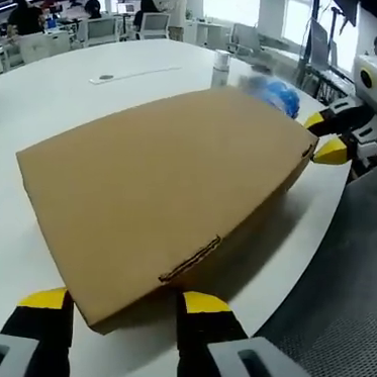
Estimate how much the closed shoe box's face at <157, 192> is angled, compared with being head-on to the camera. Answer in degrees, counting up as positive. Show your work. Normal (right, down, forward): (0.18, -0.66, -0.73)
Result: 40
